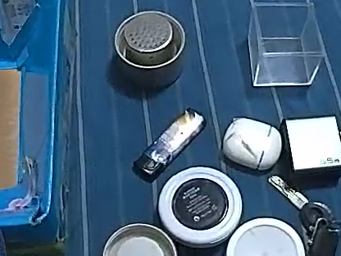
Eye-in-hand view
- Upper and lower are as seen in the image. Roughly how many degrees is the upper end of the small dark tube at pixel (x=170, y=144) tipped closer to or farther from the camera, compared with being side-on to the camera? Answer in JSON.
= {"direction": "farther", "degrees": 17}
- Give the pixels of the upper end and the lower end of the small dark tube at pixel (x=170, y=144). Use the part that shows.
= (x=199, y=112) and (x=140, y=175)
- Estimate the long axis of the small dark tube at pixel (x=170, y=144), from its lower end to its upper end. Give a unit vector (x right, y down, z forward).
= x=0.66, y=-0.69, z=0.31
